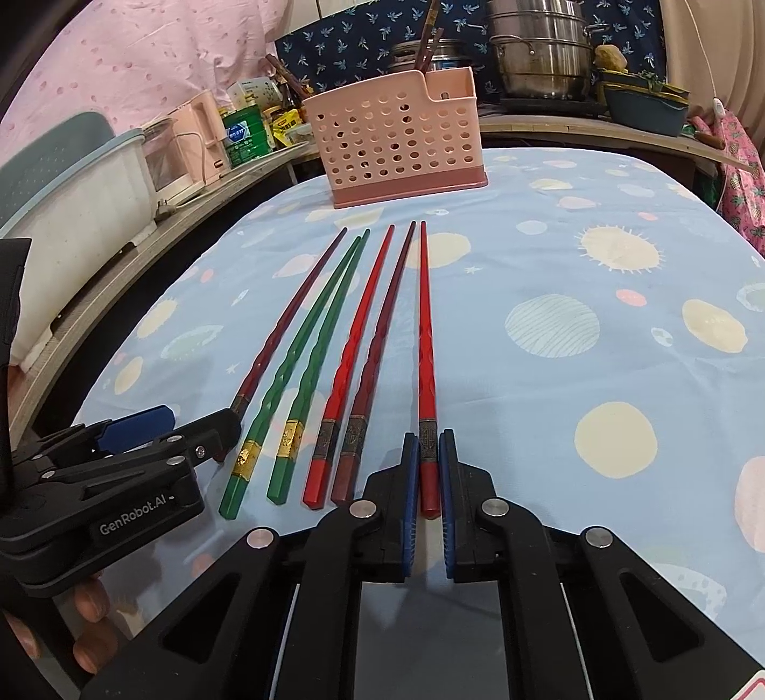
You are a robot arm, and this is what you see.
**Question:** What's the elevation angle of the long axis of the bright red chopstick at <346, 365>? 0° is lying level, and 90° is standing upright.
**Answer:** 1°.

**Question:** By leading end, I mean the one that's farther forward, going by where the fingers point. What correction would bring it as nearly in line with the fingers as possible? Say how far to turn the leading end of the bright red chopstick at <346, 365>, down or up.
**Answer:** Turn it 32° down.

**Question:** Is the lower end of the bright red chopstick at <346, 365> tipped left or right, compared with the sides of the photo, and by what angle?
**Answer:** 16° left.

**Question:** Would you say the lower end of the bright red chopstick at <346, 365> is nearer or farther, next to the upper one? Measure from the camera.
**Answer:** Nearer.

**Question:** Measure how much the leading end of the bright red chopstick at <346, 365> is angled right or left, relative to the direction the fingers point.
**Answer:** 3° right.

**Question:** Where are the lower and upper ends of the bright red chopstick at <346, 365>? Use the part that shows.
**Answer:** <312, 509> and <392, 225>

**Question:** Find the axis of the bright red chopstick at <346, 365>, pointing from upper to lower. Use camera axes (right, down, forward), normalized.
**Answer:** [-0.15, 0.70, -0.69]

